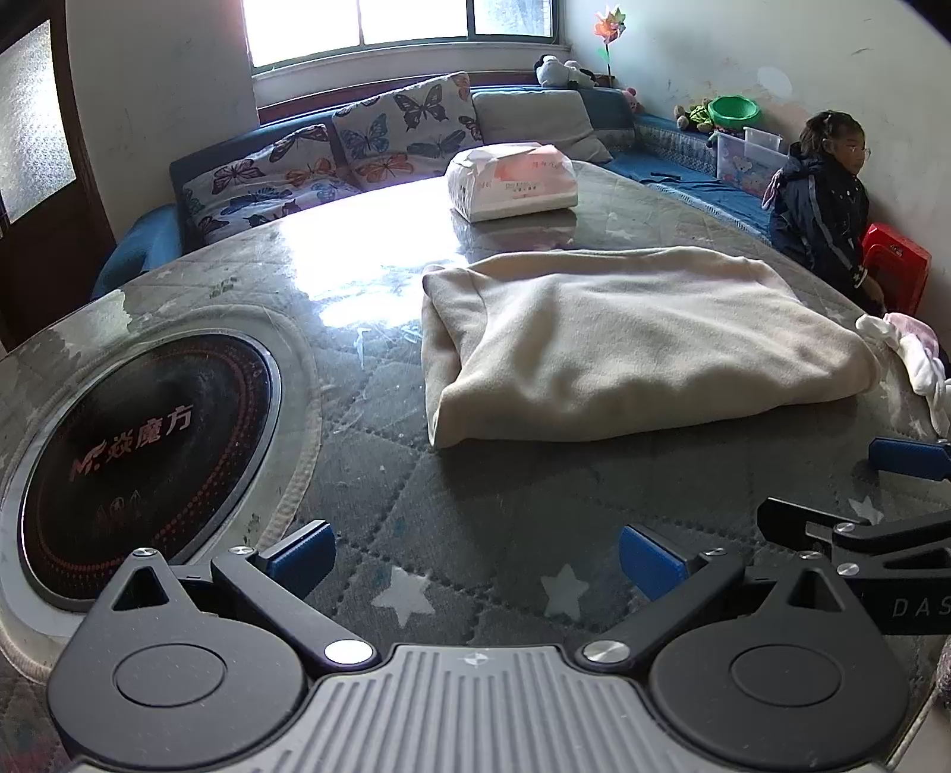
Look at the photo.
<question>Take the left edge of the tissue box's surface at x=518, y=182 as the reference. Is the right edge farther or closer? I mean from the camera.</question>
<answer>farther</answer>
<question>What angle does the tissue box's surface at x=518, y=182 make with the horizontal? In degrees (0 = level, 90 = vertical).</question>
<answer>64 degrees</answer>
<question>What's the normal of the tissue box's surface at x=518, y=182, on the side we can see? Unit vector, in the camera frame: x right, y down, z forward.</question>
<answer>(0.23, 0.25, -0.94)</answer>
